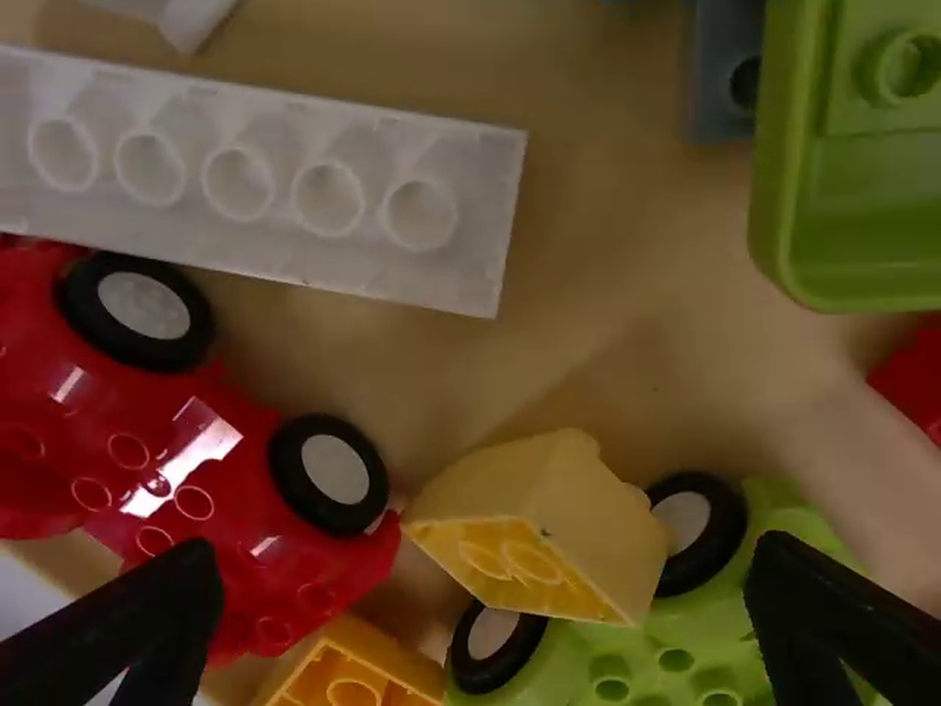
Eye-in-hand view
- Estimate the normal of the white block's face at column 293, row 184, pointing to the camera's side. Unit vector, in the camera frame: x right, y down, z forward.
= [-0.14, 0.30, -0.94]
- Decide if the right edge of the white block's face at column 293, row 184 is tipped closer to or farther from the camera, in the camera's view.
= Closer to the camera.
